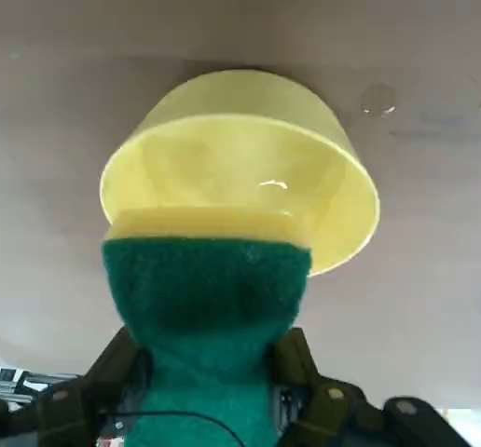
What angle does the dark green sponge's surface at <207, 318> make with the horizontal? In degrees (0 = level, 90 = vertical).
35 degrees
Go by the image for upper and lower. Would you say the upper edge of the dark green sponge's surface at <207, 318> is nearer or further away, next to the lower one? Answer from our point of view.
Nearer
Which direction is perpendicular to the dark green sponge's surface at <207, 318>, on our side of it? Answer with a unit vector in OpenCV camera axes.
(0.05, 0.35, -0.94)
